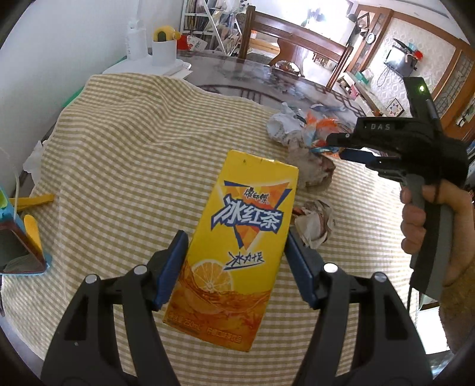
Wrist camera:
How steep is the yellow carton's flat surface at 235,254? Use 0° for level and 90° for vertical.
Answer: 12 deg.
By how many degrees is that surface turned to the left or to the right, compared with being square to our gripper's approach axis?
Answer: 0 deg.
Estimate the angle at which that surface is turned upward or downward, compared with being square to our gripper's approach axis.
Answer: Up by 42 deg.
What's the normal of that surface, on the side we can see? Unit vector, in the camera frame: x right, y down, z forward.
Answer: [0.01, -0.42, -0.91]
